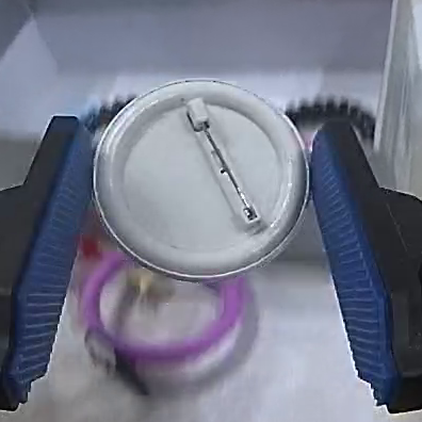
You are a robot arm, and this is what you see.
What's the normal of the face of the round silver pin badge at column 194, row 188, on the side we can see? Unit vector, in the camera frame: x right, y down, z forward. x=0.03, y=-0.30, z=-0.95
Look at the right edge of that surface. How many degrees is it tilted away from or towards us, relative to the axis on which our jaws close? 1 degree away from us
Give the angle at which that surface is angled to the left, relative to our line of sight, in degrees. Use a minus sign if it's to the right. -1
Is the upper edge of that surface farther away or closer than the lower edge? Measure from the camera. farther away
